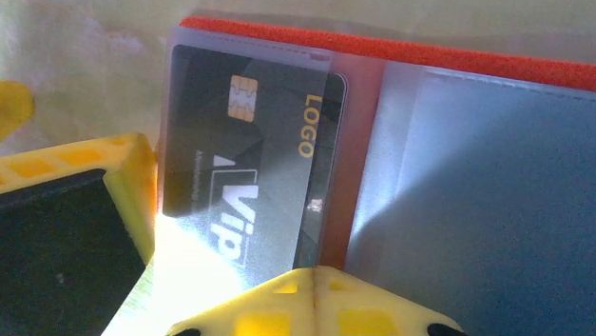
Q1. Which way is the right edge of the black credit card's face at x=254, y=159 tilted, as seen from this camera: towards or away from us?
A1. towards

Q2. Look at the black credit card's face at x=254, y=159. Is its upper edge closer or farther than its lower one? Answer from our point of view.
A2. closer

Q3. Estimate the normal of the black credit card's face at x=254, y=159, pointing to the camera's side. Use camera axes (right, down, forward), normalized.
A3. (-0.49, 0.21, -0.85)

